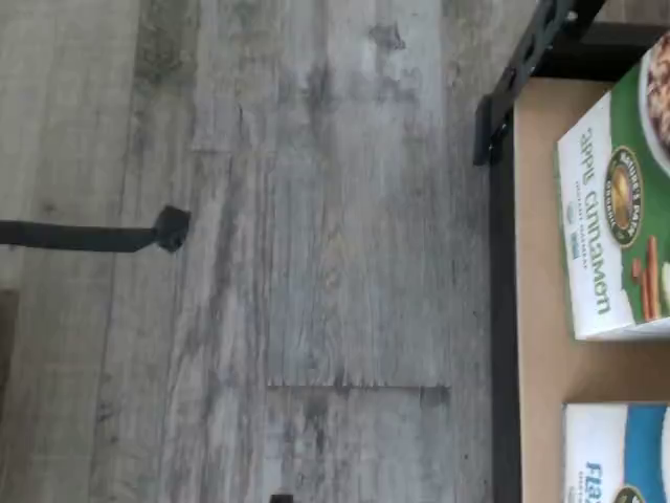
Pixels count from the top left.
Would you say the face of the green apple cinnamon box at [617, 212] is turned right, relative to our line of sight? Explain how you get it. Normal (right, down, forward): x=-1.00, y=0.00, z=-0.04
Result: no
